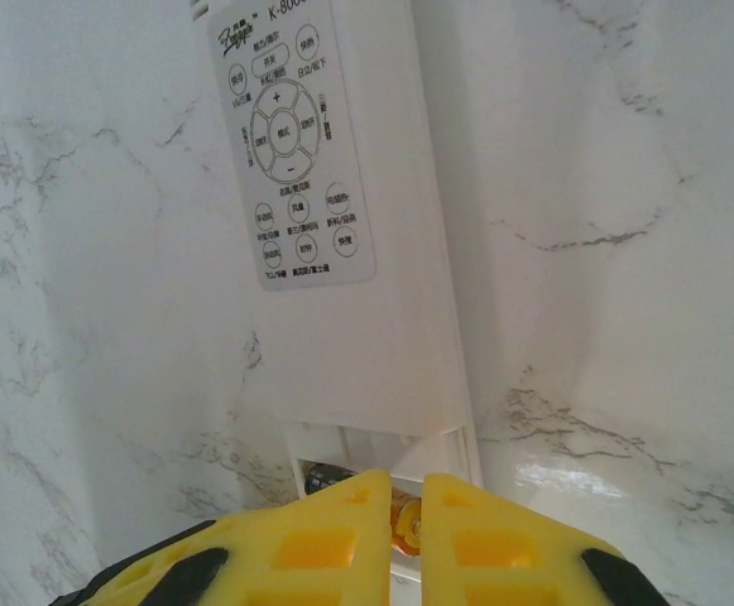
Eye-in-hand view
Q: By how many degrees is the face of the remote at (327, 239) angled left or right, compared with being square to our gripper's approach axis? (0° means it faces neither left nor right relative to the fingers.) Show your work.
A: Normal (right, down, forward): (-0.59, 0.20, -0.78)
Fingers: (0.08, -0.41, 0.91)
Result: 32 degrees left
